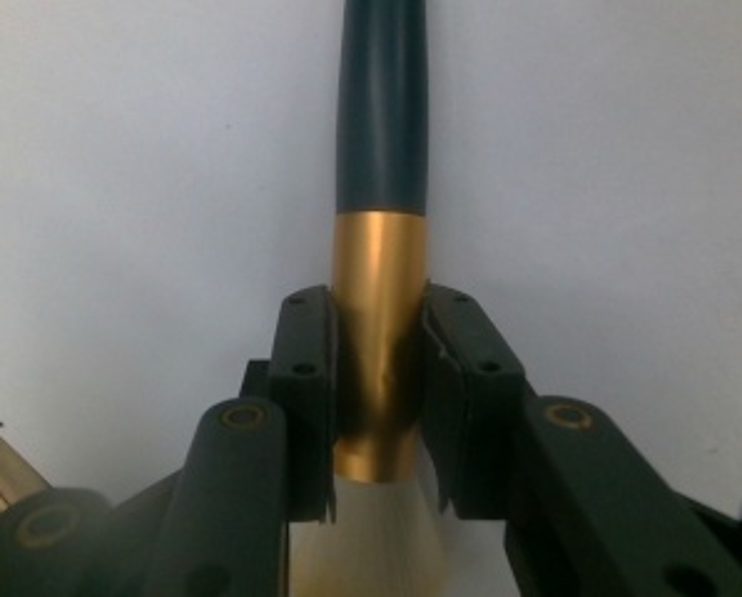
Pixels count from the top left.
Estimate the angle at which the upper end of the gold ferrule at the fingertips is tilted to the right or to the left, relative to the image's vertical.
0 degrees
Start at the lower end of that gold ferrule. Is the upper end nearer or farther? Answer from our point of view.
nearer
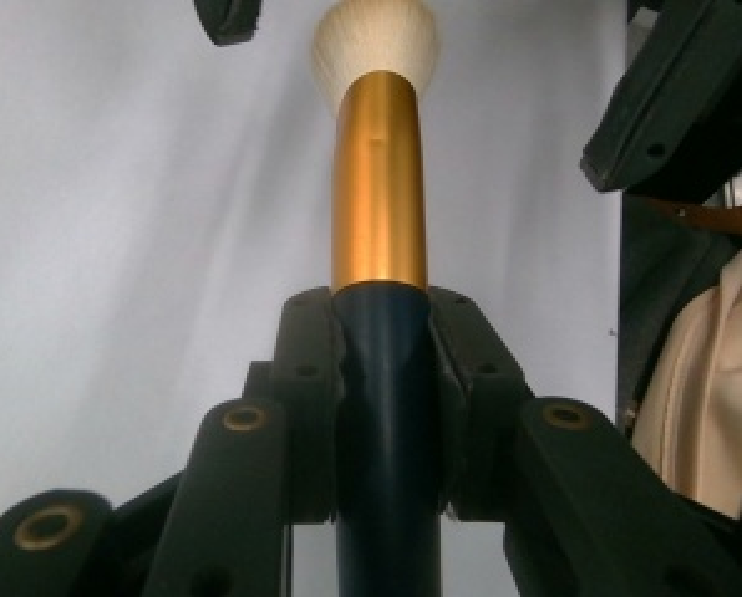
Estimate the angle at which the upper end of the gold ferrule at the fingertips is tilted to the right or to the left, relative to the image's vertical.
0 degrees
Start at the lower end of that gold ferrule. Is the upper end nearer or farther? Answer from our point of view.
farther
